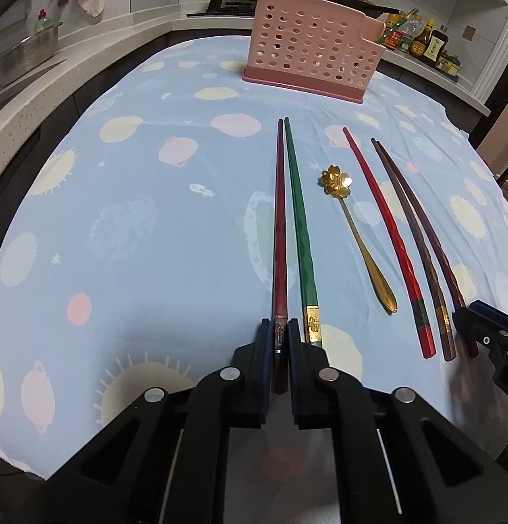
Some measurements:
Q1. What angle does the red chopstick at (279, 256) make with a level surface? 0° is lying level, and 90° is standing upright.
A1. 1 degree

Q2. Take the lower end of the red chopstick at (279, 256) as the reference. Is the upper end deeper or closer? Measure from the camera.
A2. Deeper

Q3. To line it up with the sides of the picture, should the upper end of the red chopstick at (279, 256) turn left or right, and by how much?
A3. 0 degrees

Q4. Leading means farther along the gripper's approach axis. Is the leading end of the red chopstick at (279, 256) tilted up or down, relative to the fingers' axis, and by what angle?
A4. 45 degrees up

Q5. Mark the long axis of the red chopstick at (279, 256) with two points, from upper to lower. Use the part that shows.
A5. (280, 119) and (279, 393)

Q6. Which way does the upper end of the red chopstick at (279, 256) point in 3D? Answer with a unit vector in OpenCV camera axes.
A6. x=0.05, y=-0.87, z=0.49

